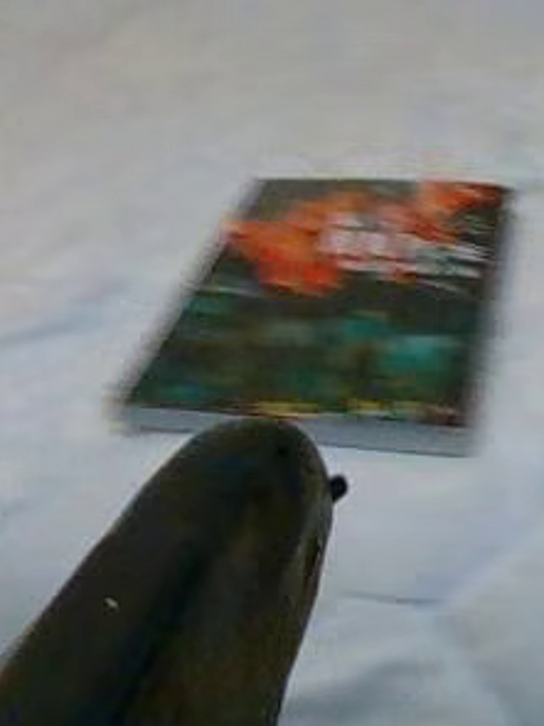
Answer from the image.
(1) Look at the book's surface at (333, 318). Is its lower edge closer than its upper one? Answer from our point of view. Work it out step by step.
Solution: Normal (right, down, forward): x=-0.15, y=-0.81, z=-0.57
Result: yep
